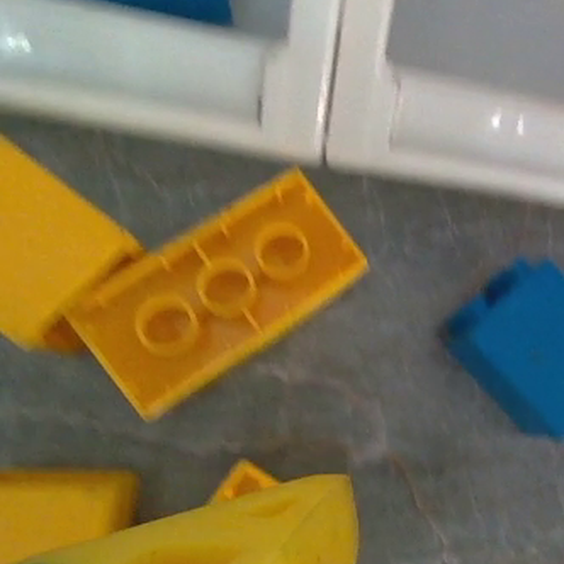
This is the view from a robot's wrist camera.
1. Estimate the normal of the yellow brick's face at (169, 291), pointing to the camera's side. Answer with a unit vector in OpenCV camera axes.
x=-0.01, y=-0.21, z=-0.98
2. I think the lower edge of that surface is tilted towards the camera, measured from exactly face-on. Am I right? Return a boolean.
true
